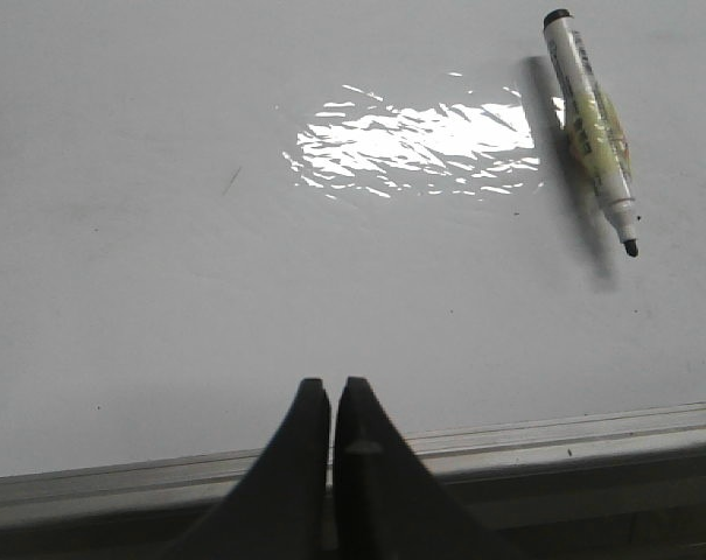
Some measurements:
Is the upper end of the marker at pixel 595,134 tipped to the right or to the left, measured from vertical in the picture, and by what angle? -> to the left by 18 deg
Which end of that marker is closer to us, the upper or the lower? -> the lower end
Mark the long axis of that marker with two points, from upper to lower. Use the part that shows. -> 554,10 and 635,256
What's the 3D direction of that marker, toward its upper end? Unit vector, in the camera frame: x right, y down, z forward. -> x=-0.15, y=-0.95, z=0.28
